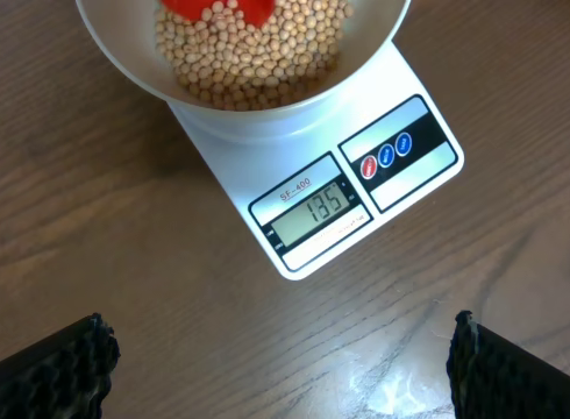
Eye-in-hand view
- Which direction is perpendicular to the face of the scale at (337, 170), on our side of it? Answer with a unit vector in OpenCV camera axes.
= x=0.06, y=0.01, z=-1.00
